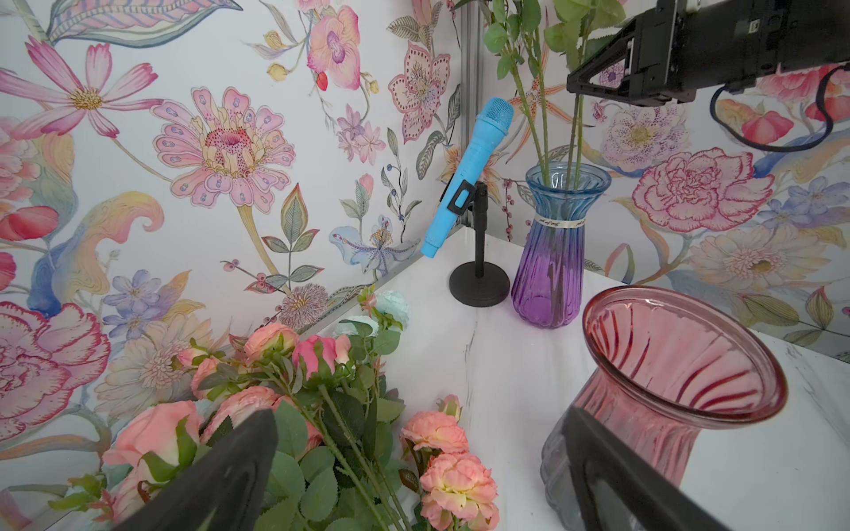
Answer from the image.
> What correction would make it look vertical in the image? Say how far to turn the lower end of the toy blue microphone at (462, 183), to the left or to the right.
turn it 27° right
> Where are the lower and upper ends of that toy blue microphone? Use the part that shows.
(426, 256) and (504, 100)
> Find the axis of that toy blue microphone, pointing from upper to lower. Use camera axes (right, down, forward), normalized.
(-0.45, 0.84, 0.30)
